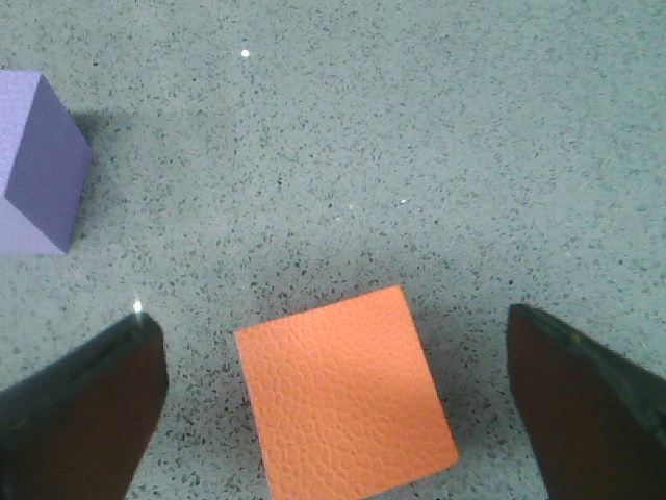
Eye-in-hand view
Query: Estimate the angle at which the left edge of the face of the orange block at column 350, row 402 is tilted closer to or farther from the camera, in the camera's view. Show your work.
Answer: Normal (right, down, forward): x=0.06, y=-0.35, z=-0.94
Result: closer by 5°
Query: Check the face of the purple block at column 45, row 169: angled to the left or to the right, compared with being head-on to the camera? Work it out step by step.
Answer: Normal (right, down, forward): x=1.00, y=0.03, z=0.08
Result: right
